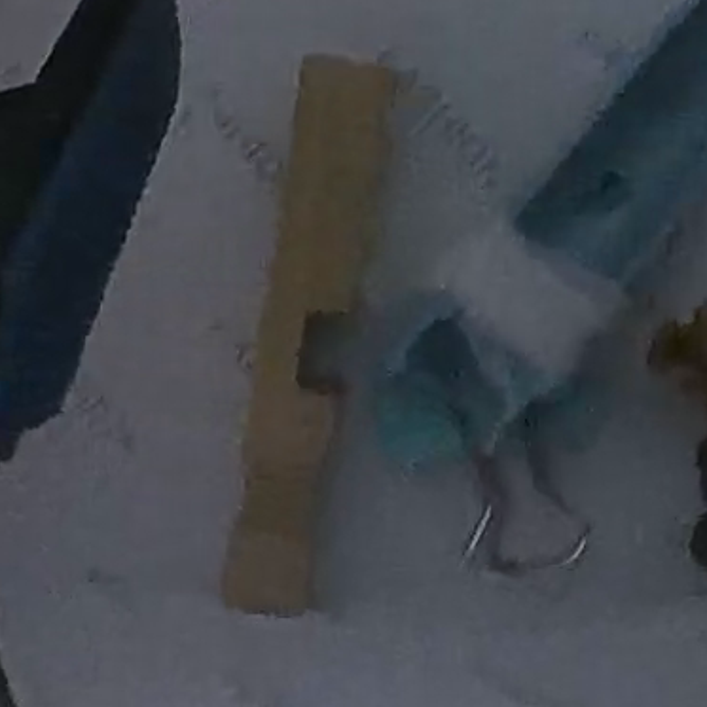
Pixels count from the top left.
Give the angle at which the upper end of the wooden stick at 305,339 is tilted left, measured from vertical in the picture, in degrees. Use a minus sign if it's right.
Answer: -10
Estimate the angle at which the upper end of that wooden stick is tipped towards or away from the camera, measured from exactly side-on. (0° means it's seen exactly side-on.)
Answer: 17 degrees towards
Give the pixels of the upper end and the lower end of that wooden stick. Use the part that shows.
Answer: 356,60 and 256,613
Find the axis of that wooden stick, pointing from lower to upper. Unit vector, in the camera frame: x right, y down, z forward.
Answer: [0.17, -0.95, -0.28]
